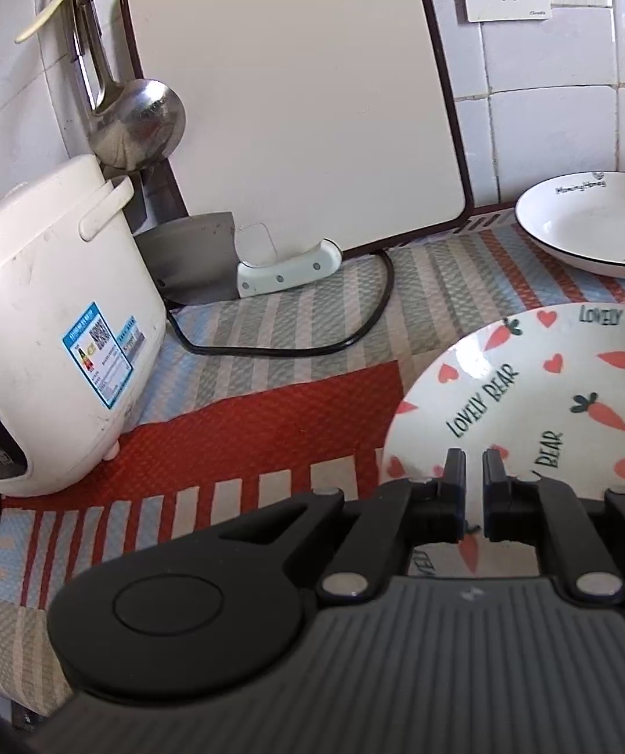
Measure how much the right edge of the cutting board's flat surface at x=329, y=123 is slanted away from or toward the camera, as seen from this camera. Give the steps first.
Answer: Normal (right, down, forward): [-0.06, 0.59, -0.80]
Result: 4 degrees toward the camera
